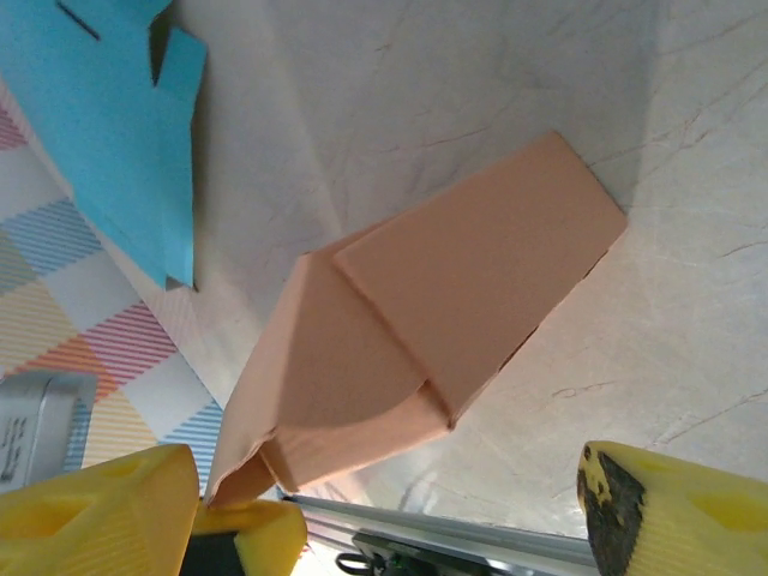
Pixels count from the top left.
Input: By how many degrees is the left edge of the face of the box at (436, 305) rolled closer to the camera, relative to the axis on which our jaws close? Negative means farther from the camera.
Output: 23
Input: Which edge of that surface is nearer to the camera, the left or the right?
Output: Left
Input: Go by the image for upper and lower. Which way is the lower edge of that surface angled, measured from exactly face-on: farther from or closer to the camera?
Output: Closer
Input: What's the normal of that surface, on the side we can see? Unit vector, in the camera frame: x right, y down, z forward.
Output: (0.38, -0.42, -0.82)
